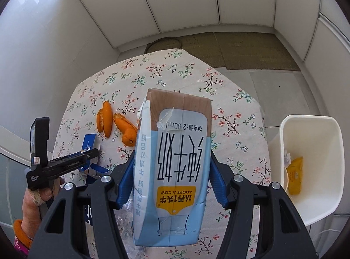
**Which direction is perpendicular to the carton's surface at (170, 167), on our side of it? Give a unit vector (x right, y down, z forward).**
(0.24, -0.09, -0.97)

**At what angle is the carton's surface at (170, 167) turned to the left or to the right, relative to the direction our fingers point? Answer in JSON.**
{"direction": "right", "degrees": 14}

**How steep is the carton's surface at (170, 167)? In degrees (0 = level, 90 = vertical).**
33 degrees

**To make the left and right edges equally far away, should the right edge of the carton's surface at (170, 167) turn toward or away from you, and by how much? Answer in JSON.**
{"turn": "toward", "degrees": 12}

